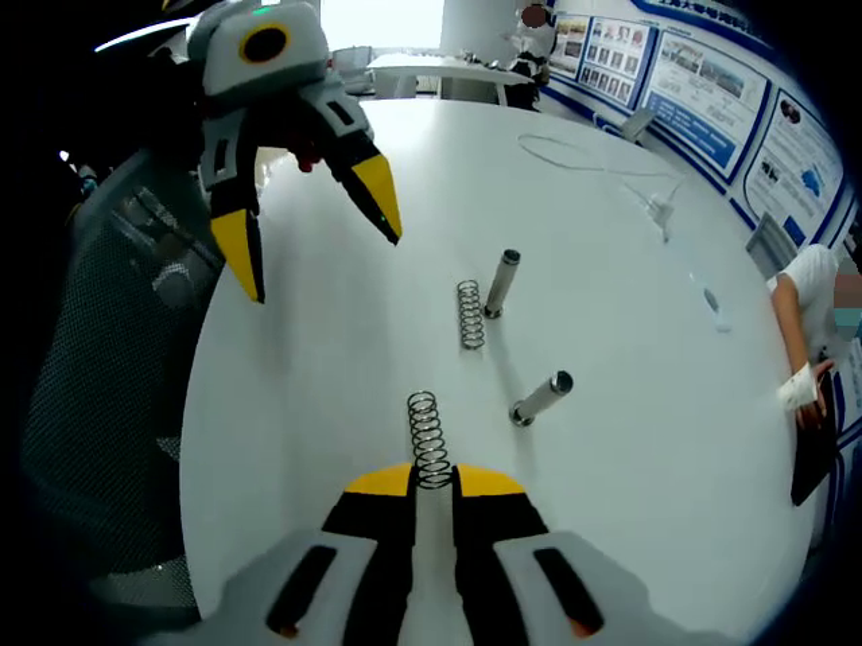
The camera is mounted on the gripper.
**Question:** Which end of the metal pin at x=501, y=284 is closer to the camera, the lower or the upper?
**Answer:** the upper end

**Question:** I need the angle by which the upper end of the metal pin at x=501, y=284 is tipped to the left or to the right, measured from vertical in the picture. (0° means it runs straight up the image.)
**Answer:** to the right by 20 degrees

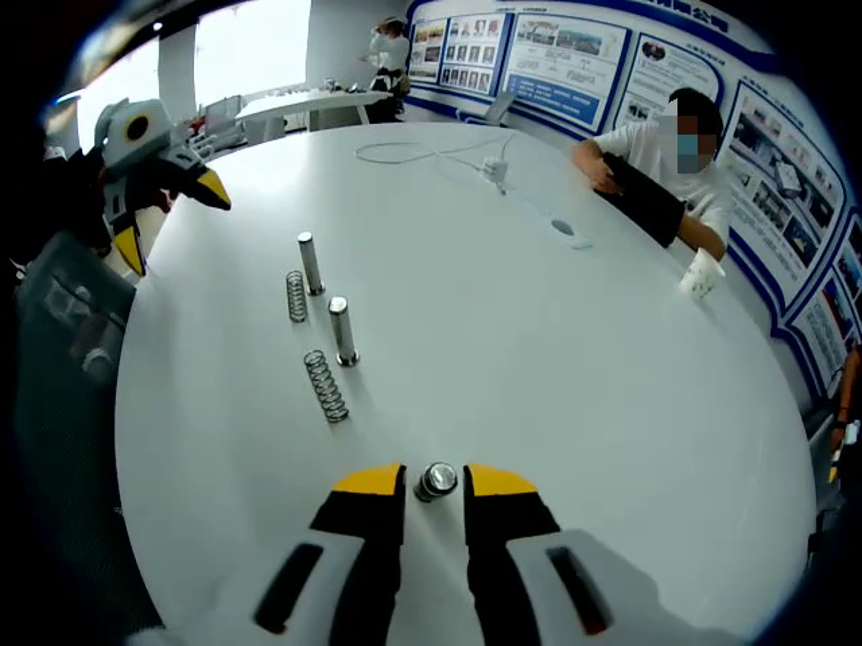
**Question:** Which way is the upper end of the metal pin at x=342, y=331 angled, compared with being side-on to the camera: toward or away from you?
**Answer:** toward me

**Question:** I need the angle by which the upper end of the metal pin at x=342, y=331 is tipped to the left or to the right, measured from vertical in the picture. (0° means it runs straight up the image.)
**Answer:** to the left by 11 degrees

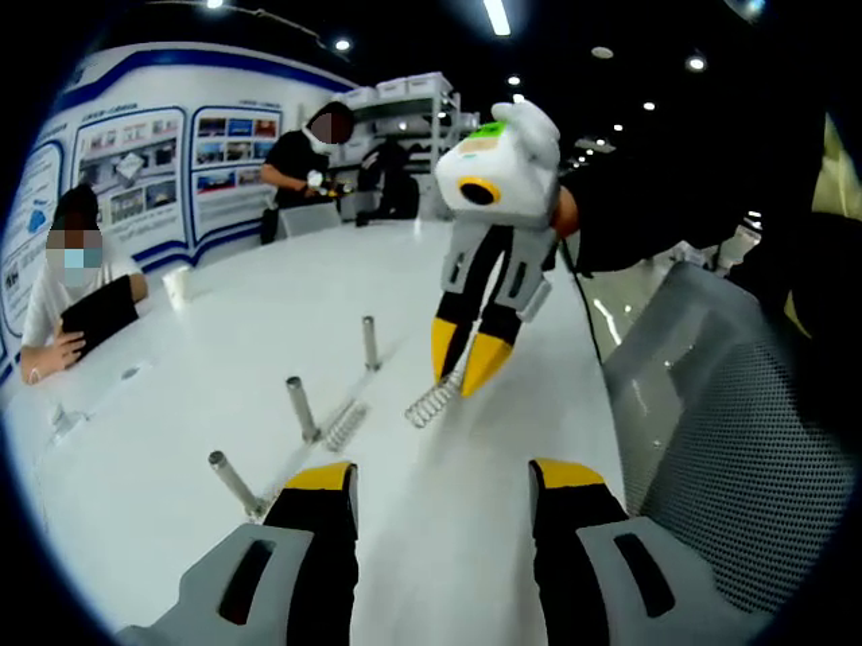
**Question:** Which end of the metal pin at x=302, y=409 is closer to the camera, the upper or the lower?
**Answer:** the upper end

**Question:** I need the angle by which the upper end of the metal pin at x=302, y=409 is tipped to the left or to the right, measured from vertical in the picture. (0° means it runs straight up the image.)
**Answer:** to the left by 19 degrees

